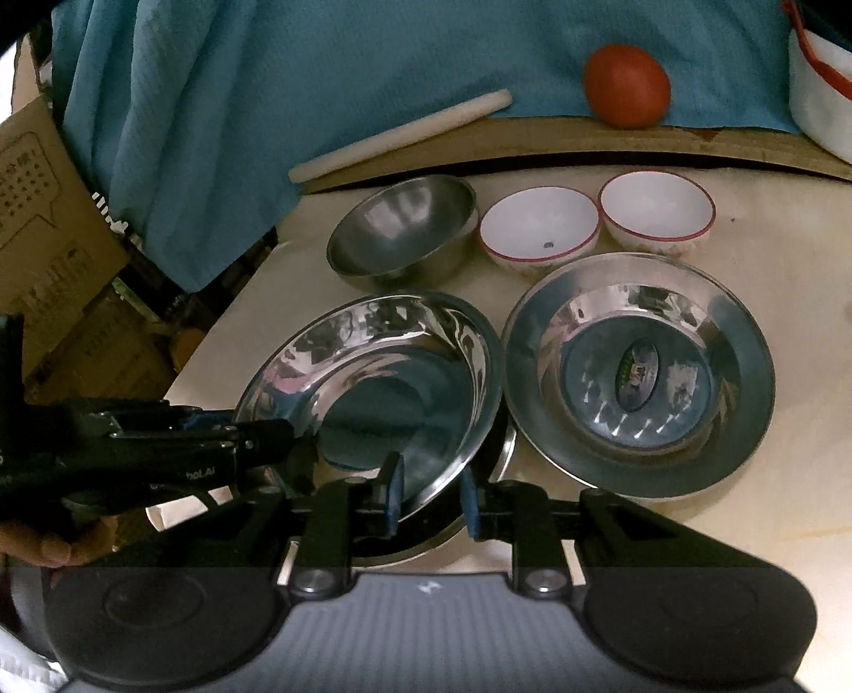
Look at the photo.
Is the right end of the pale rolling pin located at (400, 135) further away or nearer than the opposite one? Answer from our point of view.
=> Nearer.
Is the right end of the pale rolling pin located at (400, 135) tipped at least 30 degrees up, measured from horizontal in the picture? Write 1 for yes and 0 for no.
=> 0
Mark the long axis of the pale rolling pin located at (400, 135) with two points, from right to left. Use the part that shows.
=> (513, 101) and (291, 182)
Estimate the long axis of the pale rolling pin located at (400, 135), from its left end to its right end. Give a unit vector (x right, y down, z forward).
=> [0.91, -0.14, -0.39]
